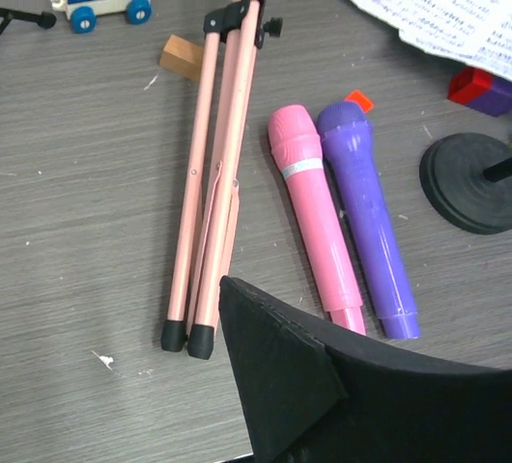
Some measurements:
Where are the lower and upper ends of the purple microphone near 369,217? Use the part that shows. 405,339 and 335,103
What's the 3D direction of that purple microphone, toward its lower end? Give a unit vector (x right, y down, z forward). (0.21, 0.96, -0.16)
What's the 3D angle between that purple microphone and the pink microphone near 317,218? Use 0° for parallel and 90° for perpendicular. 2°
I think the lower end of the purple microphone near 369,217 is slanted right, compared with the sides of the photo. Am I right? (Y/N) Y
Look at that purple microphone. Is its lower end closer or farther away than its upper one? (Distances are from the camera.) closer
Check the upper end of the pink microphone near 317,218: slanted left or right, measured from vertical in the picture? left
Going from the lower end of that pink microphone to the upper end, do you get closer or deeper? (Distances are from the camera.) deeper
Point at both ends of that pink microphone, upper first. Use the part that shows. 283,107 and 351,335
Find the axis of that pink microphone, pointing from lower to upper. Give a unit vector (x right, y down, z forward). (-0.24, -0.96, 0.15)
